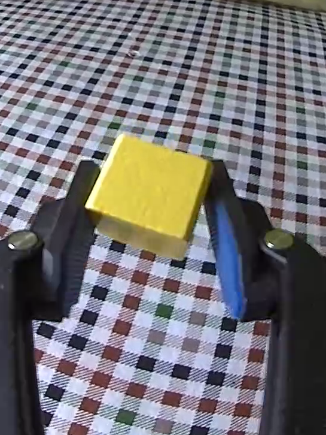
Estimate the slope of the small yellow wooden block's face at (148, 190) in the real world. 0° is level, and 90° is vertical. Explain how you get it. Normal (right, down, forward): [0.03, -0.28, -0.96]
Up: [0.07, -0.50, -0.86]
Result: 14 degrees
